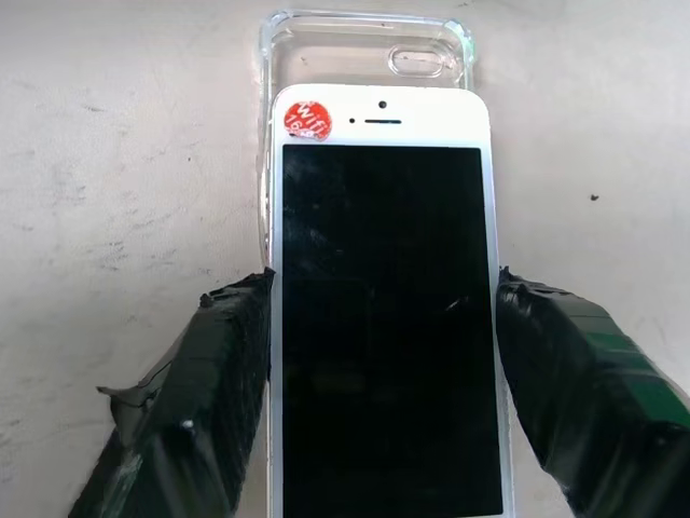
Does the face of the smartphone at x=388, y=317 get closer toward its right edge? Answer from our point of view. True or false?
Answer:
false
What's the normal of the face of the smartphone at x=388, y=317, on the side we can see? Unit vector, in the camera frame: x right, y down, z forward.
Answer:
(0.10, -0.18, -0.98)
